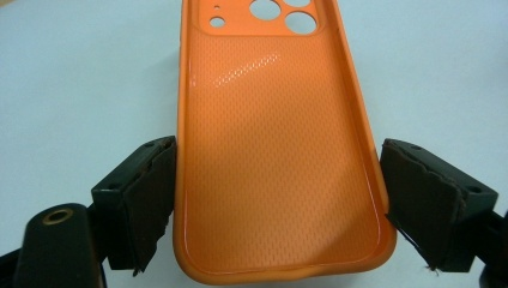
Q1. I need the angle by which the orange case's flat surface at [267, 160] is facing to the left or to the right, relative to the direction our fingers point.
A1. 1° right

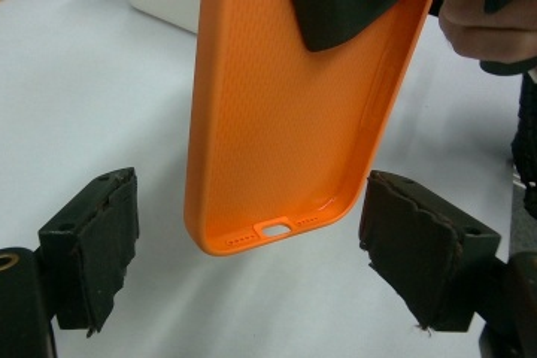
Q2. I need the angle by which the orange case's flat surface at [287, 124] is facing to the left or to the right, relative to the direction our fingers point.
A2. 28° right

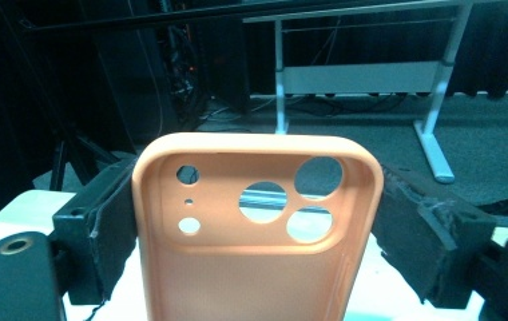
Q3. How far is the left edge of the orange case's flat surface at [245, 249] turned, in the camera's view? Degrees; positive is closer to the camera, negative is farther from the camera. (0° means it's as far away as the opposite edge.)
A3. 5

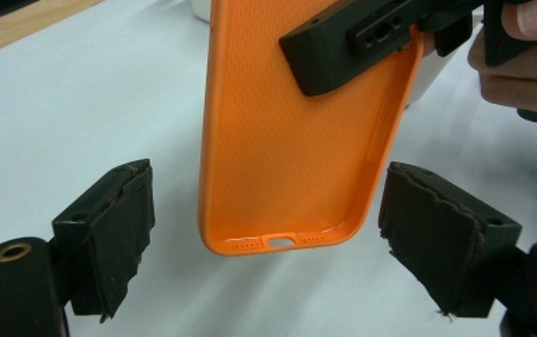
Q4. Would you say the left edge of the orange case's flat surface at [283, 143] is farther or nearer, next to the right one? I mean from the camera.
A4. nearer

